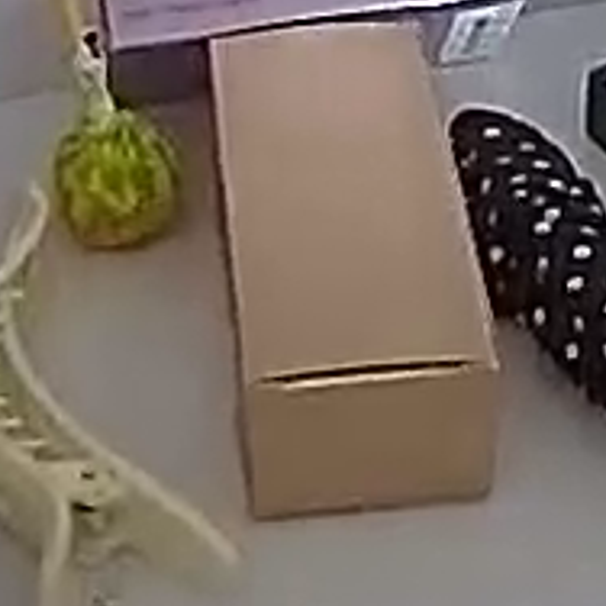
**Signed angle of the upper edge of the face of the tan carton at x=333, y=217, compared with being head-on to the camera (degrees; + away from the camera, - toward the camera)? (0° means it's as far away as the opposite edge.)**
49

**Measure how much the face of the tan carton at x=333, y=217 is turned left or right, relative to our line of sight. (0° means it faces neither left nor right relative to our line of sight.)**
1 degree right

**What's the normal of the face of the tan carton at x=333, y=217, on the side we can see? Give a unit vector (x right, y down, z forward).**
x=0.00, y=-0.72, z=-0.69

